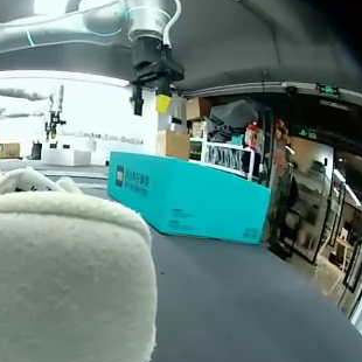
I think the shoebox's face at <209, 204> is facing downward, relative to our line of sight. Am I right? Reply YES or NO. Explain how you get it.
Normal (right, down, forward): (0.53, 0.17, -0.83)
Result: YES
